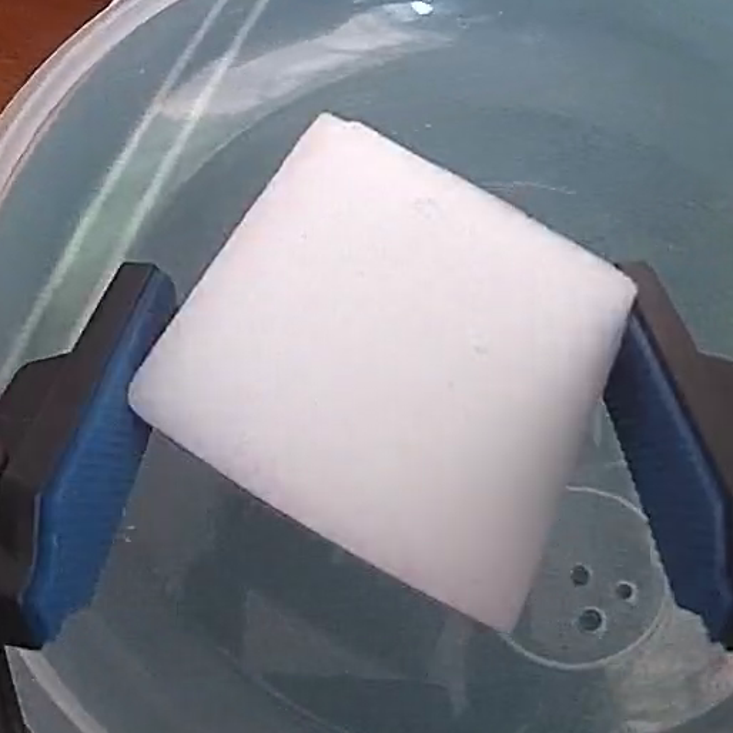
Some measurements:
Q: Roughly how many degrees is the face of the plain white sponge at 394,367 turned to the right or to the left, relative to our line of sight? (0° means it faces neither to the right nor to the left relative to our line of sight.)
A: To the right by 7°
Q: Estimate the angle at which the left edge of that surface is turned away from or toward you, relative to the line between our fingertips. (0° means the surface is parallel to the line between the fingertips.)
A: Toward me by 6°
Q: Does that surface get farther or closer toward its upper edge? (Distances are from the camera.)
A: Farther
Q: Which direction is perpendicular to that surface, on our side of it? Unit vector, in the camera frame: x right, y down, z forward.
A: x=0.10, y=-0.22, z=-0.97
